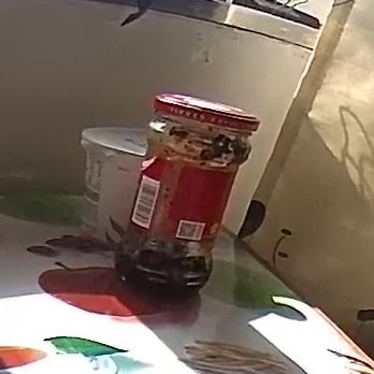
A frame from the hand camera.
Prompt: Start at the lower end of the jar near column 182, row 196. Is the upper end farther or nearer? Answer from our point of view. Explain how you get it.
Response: Ends: upper column 208, row 100; lower column 158, row 294
Axis, lower to upper (right, down, forward): (0.22, -0.96, -0.20)
Result: Nearer

